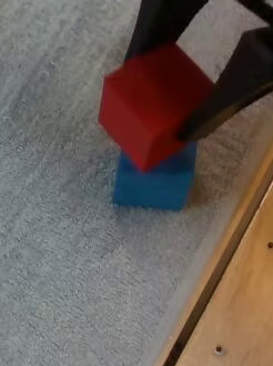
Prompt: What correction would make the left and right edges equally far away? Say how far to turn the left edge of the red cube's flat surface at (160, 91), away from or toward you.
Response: turn it away from me by 7°

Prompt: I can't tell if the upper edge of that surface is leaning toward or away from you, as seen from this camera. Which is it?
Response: away

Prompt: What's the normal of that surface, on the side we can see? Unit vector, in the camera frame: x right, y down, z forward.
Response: x=0.09, y=-0.36, z=-0.93

